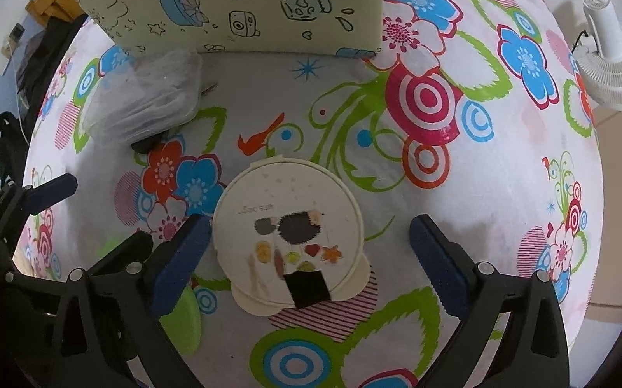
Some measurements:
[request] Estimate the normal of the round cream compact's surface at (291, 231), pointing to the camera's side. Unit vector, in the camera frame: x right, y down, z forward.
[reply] [-0.05, -0.11, -0.99]
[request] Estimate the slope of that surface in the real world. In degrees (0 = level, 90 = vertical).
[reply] 2 degrees
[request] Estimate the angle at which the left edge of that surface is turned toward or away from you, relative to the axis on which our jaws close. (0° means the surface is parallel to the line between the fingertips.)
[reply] away from me by 4 degrees
